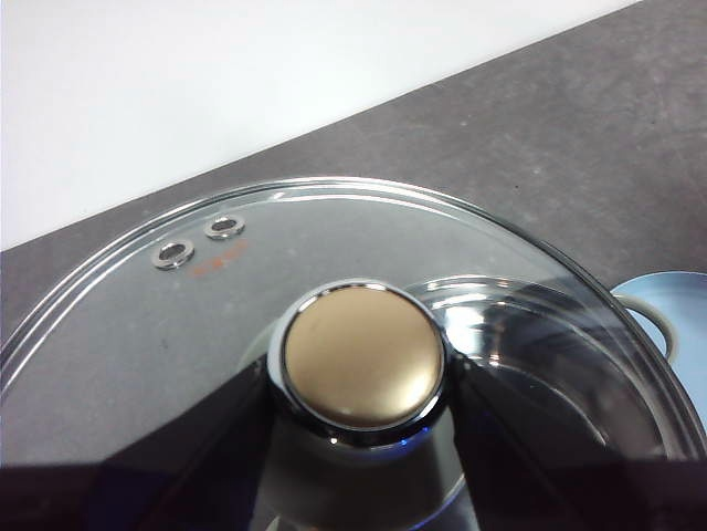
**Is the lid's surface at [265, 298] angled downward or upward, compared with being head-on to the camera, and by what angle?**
32° up

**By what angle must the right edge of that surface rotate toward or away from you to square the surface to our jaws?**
turn it 1° toward me

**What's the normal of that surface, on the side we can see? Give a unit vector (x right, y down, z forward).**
x=0.00, y=-0.58, z=-0.81

